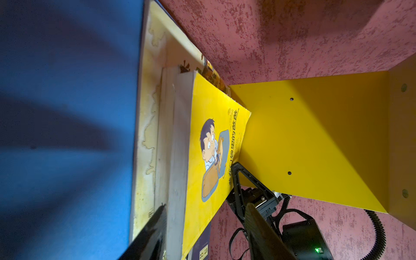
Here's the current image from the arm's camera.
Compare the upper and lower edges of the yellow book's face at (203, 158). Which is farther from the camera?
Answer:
lower
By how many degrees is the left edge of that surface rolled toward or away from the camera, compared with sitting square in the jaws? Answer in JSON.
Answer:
{"direction": "toward", "degrees": 64}
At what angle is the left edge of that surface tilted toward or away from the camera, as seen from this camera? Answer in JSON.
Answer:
{"direction": "toward", "degrees": 65}
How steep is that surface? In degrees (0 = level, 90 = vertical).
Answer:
3°
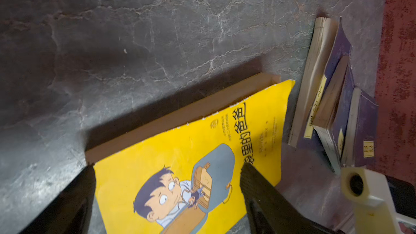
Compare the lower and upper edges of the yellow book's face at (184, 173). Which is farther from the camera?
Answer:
lower
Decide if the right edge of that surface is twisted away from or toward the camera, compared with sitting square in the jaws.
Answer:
away
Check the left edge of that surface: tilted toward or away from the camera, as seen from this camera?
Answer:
toward
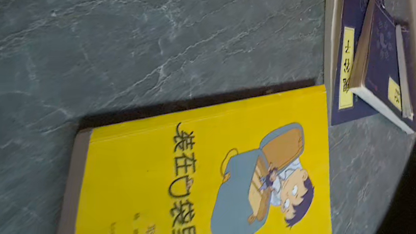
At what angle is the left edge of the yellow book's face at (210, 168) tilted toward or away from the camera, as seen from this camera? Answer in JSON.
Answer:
{"direction": "toward", "degrees": 37}
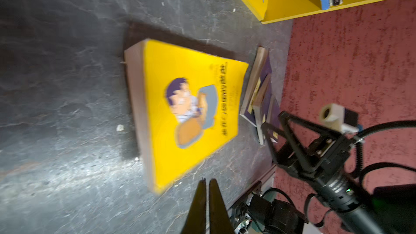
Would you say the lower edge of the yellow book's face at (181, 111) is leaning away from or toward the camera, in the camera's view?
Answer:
away
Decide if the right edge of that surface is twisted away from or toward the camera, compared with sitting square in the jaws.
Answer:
away
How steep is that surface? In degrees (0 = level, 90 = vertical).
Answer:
3°
